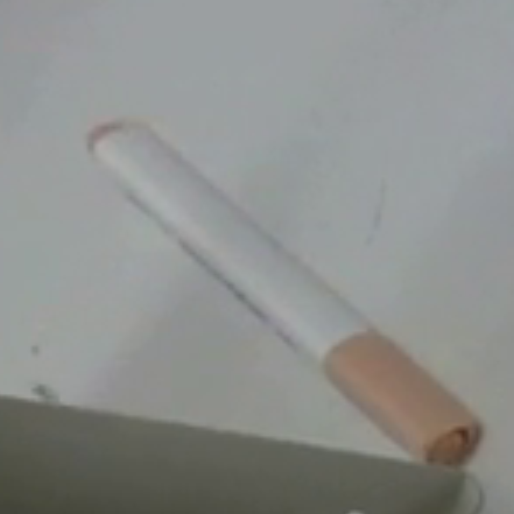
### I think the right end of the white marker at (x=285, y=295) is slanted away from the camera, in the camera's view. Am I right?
no

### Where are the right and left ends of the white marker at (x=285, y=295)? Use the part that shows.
(x=466, y=460) and (x=97, y=125)

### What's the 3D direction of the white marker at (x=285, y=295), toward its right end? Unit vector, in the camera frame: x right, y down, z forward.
[0.55, 0.47, -0.69]

